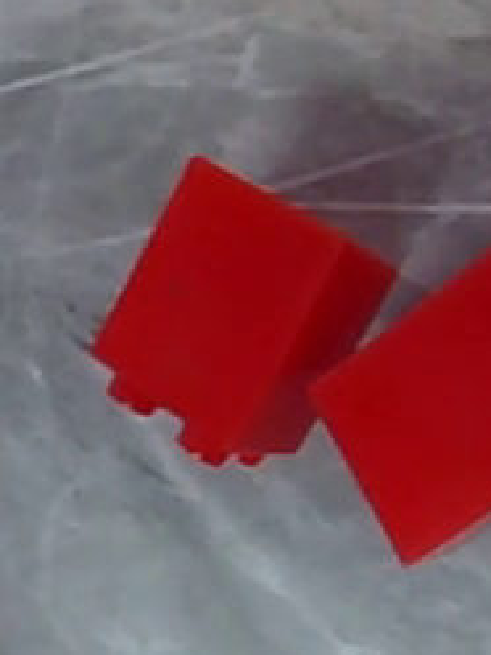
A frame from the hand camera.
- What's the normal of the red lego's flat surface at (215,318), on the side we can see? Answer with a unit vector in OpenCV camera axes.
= x=-0.39, y=-0.11, z=-0.91
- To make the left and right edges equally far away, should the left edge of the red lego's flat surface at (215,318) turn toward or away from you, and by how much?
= Turn it toward me by 25 degrees
